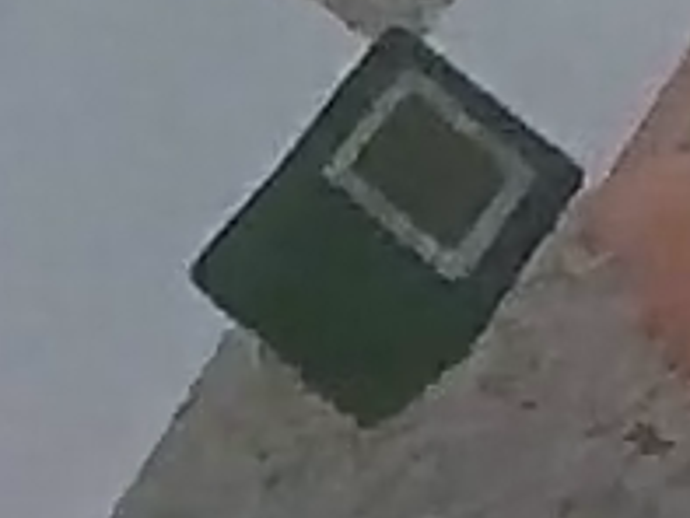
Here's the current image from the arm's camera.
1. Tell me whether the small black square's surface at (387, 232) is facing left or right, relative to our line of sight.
Left.
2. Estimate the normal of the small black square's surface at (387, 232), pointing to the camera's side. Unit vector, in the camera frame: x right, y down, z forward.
x=-0.30, y=-0.18, z=-0.94
